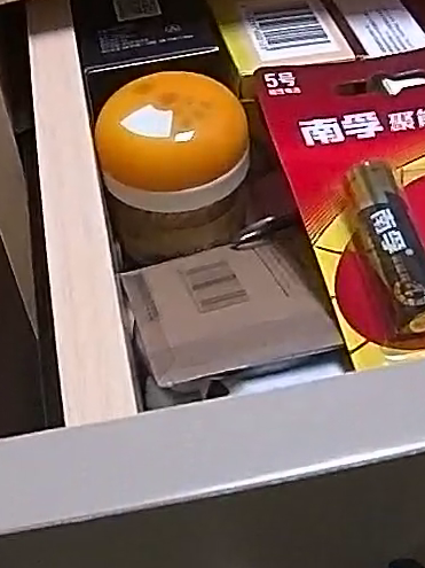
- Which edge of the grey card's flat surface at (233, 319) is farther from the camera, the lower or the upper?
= the upper edge
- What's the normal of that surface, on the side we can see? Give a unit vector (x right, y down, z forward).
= (-0.10, -0.68, -0.72)
